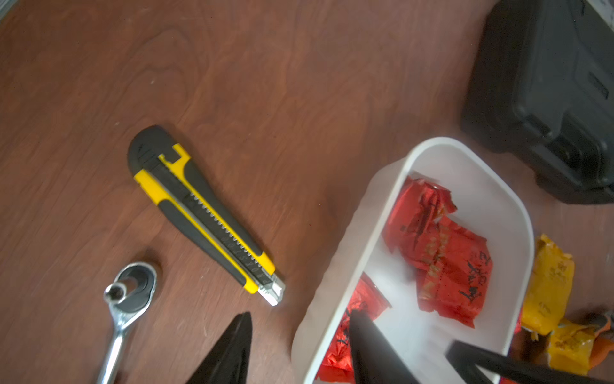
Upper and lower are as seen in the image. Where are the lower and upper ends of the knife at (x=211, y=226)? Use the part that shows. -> (x=280, y=300) and (x=128, y=138)
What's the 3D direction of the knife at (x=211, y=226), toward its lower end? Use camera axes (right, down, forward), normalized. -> (0.63, 0.75, 0.21)
